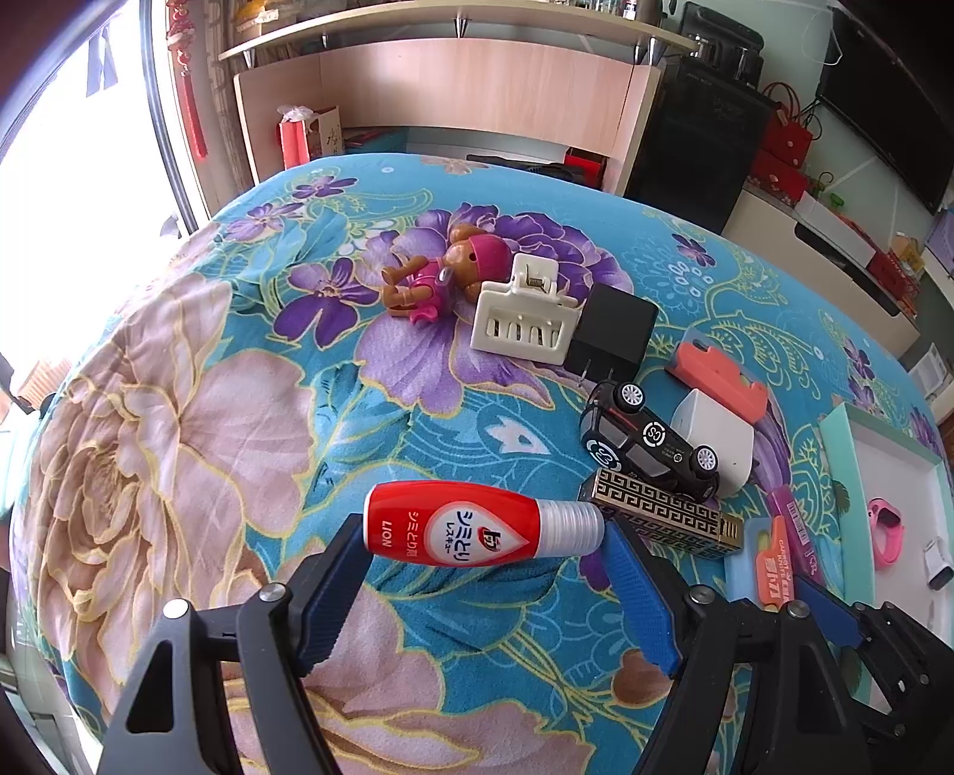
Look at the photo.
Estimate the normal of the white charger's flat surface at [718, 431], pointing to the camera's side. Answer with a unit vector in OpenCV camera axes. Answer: x=0.10, y=-0.59, z=-0.80
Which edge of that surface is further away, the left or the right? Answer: the right edge
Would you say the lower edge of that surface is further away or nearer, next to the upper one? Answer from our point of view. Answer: nearer
